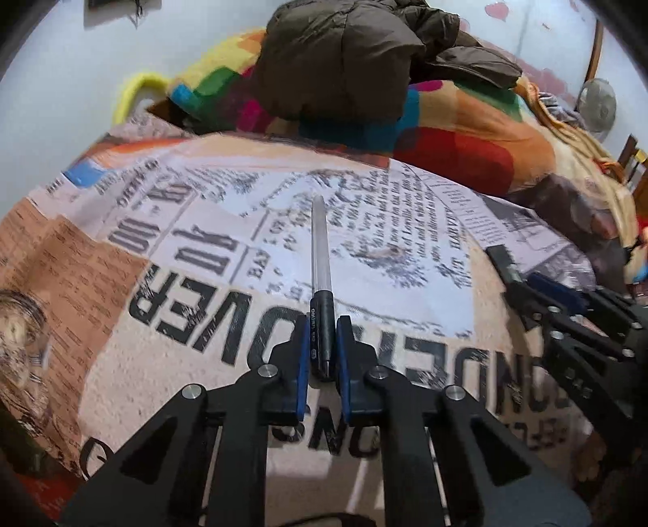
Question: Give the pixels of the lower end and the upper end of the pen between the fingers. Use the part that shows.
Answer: (x=323, y=381) and (x=318, y=194)

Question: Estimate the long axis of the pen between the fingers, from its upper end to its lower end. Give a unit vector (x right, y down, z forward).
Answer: (0.03, 0.75, -0.66)

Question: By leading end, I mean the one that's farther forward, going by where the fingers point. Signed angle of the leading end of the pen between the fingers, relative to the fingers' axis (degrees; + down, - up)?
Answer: -33

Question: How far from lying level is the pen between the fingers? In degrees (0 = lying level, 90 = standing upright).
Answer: 6 degrees

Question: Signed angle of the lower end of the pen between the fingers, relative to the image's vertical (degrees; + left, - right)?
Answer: -2

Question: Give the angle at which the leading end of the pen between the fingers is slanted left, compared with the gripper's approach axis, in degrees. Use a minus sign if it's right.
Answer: 2

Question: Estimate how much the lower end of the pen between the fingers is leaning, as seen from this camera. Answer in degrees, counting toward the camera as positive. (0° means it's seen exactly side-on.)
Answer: 42

